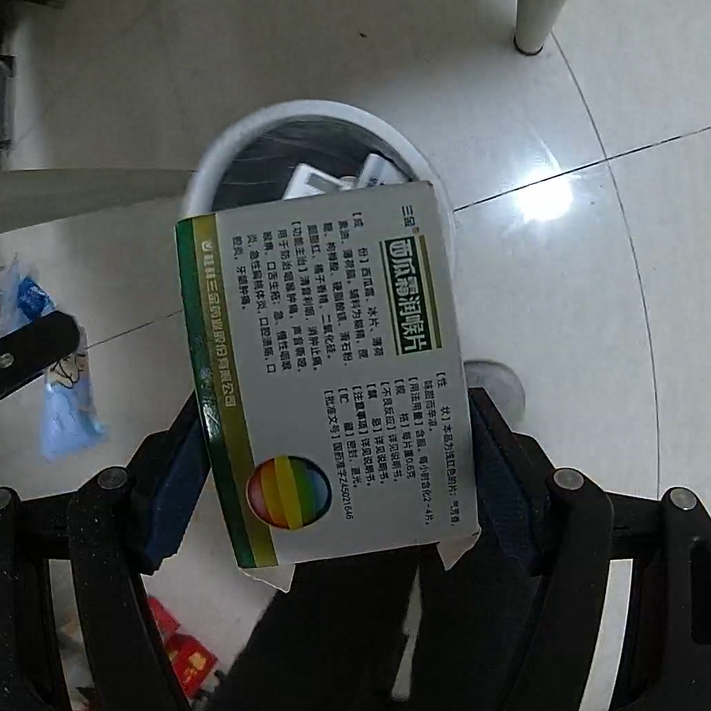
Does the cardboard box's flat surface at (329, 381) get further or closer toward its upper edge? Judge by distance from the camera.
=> closer
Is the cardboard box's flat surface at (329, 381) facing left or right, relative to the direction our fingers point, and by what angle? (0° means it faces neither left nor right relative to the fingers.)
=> 0 degrees
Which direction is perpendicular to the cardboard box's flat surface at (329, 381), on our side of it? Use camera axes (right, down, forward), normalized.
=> (0.04, 0.15, -0.99)
